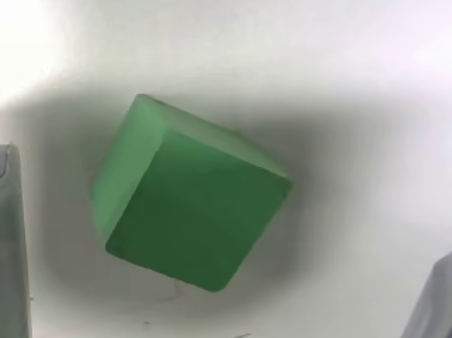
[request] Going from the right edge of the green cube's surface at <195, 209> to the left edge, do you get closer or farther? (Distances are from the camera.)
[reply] Closer.
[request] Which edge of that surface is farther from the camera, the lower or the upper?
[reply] The lower edge.
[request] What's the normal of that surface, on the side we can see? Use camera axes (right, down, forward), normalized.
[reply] x=0.34, y=0.34, z=-0.88
